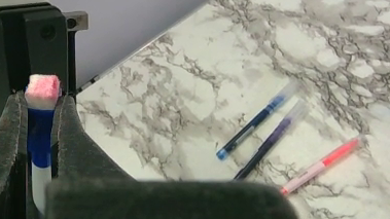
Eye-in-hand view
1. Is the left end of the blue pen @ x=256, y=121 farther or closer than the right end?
Closer
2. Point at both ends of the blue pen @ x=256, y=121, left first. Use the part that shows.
x=218, y=157 and x=295, y=83
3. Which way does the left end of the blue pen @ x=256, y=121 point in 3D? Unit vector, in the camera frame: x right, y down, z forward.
[-0.70, 0.66, -0.28]
